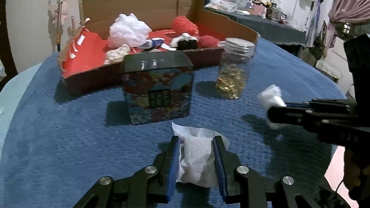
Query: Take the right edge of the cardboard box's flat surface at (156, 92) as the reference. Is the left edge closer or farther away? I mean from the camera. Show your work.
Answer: Normal (right, down, forward): [0.29, 0.64, -0.71]
Result: Closer
